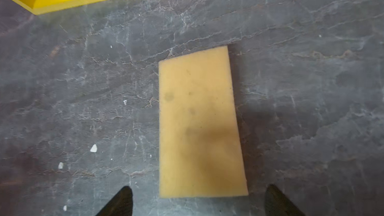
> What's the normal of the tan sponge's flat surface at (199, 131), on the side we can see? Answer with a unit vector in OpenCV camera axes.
[-0.34, -0.19, -0.92]
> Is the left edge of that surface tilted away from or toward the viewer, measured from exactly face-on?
Away
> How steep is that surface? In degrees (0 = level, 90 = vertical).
3 degrees
